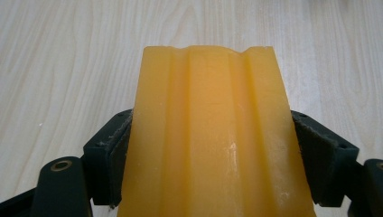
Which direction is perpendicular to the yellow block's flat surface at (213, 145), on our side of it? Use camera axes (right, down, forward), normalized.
[-0.02, -0.38, -0.92]
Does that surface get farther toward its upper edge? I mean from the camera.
Yes
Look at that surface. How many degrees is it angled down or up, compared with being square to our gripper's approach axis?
Up by 40 deg
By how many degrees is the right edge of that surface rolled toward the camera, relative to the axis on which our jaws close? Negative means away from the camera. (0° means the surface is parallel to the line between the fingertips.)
1
